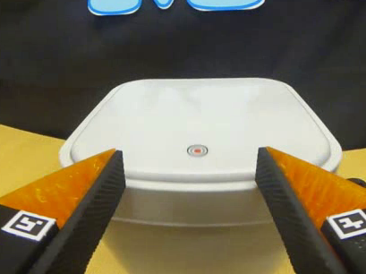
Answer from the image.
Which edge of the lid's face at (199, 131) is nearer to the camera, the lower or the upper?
The lower edge.
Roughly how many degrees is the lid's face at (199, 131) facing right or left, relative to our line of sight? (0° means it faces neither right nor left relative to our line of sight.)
1 deg left.
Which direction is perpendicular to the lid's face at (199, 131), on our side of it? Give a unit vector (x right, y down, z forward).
[-0.03, -0.84, -0.54]
